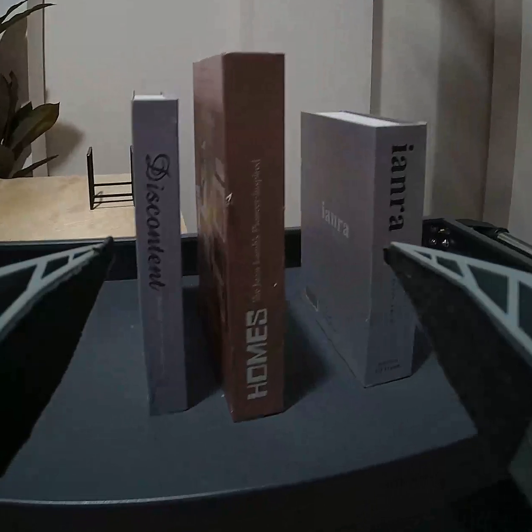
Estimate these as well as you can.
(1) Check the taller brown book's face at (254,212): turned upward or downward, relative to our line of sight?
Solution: down
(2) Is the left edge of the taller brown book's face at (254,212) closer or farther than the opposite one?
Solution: closer
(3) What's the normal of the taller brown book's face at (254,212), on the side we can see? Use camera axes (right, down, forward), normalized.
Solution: x=0.27, y=0.42, z=-0.87
